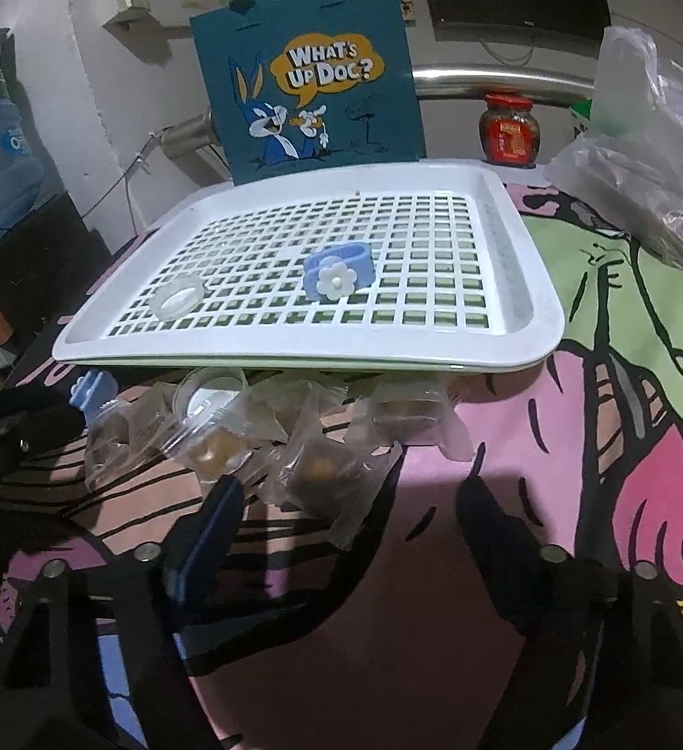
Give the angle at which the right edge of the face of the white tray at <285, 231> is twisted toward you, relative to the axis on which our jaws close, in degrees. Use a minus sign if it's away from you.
10
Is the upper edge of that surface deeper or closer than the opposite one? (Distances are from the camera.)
Deeper.
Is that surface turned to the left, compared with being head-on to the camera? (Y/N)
Y
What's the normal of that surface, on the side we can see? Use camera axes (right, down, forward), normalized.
x=-0.18, y=-0.66, z=-0.73
